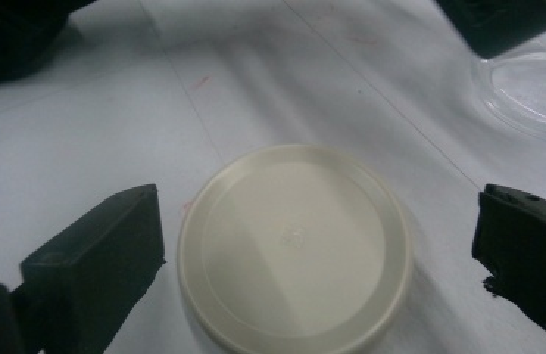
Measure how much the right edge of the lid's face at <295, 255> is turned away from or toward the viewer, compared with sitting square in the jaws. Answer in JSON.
{"direction": "toward", "degrees": 4}
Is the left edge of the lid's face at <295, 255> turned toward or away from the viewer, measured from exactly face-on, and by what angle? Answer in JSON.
{"direction": "away", "degrees": 2}
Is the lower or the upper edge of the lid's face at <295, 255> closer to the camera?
Lower
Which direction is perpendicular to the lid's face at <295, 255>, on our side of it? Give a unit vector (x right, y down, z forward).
(-0.10, -0.53, -0.84)
